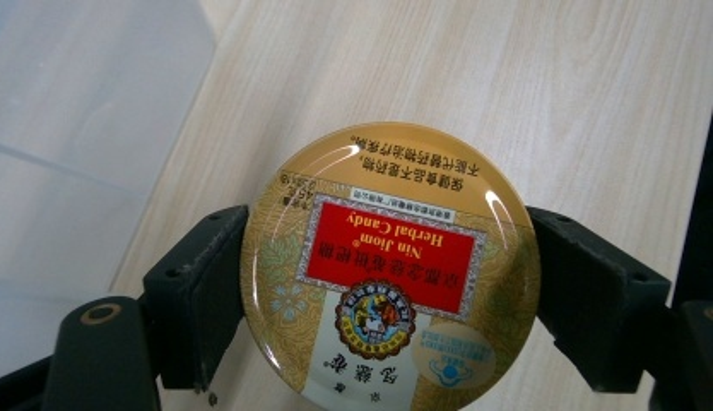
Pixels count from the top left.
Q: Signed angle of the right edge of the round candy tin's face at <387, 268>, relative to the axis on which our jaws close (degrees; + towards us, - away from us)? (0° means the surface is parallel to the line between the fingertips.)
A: 2
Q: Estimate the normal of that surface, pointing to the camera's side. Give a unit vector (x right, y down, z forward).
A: [-0.01, -0.06, -1.00]
